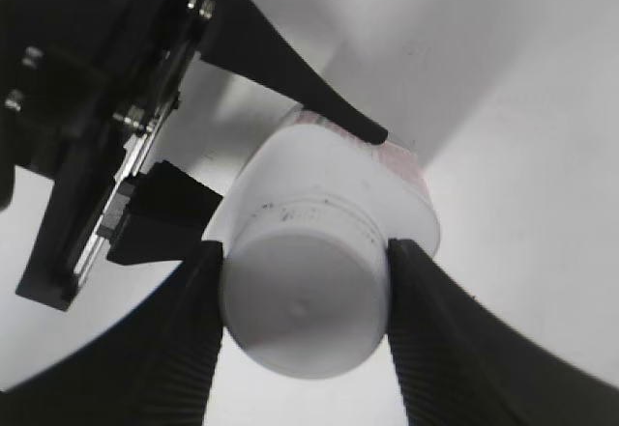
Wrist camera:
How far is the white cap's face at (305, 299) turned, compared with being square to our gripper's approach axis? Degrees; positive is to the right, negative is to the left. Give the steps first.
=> Normal (right, down, forward): [-0.08, 0.32, -0.94]
Fingers: [-0.02, -0.48, 0.88]
Result: -6
